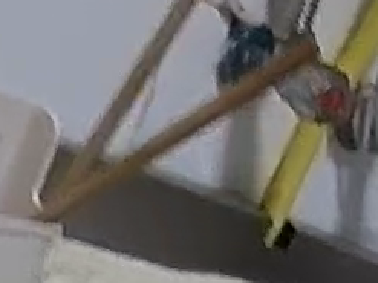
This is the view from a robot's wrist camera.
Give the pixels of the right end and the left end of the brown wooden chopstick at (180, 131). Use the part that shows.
(320, 47) and (40, 220)
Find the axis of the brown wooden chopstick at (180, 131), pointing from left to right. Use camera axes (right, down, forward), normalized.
x=0.84, y=-0.54, z=-0.08
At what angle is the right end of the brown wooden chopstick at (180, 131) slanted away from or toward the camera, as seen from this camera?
5 degrees toward
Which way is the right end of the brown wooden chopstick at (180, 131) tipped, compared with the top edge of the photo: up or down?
Up
